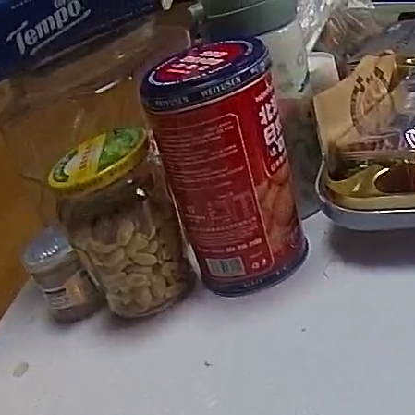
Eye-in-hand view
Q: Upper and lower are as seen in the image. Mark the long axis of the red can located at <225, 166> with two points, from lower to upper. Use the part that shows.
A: <256, 289> and <200, 44>
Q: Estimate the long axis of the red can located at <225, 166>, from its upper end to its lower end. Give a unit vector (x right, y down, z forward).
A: x=0.27, y=0.84, z=0.47
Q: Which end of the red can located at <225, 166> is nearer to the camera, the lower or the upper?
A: Upper.
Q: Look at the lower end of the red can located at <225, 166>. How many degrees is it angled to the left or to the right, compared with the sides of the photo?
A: 13 degrees right.
